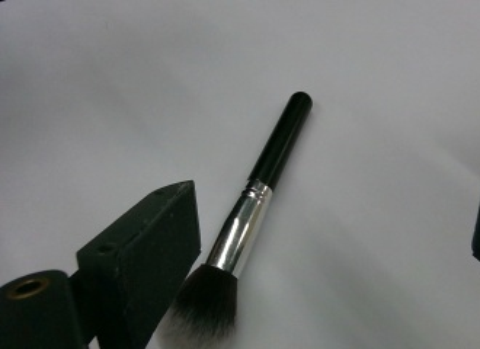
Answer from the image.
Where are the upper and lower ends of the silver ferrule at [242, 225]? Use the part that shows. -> [261, 182] and [221, 271]
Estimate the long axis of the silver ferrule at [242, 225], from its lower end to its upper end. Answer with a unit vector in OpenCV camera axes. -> (0.39, -0.79, 0.48)
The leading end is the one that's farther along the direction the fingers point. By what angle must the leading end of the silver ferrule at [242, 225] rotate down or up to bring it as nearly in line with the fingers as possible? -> Turn it 37° down
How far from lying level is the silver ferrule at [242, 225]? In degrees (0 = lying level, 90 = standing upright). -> 3°
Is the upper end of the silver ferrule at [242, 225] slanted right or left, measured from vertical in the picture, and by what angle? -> 24° right
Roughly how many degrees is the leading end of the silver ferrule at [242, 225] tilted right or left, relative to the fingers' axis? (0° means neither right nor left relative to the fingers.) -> 20° right
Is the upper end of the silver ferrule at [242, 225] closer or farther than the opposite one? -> Farther
